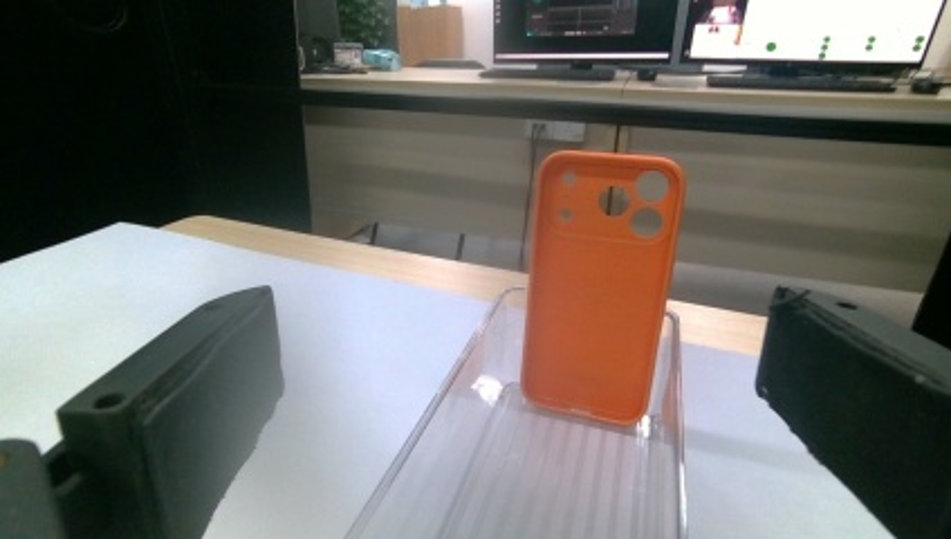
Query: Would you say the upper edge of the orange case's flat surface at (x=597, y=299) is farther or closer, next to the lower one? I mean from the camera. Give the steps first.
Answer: Normal (right, down, forward): [-0.30, 0.24, -0.92]
Result: closer
